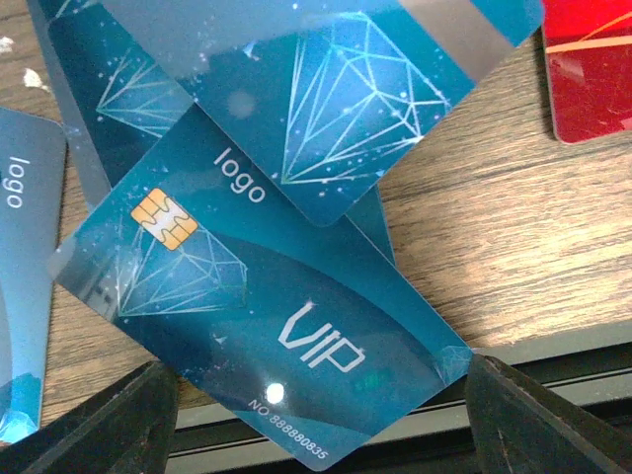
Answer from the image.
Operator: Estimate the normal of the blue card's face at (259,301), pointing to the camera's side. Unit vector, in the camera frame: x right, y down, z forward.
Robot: x=0.02, y=0.33, z=-0.94
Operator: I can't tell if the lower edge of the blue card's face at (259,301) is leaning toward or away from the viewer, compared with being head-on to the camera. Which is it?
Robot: Away from the viewer
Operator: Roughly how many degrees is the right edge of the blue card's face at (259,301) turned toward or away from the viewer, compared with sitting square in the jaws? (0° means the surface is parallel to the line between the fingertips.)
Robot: 2 degrees away from the viewer
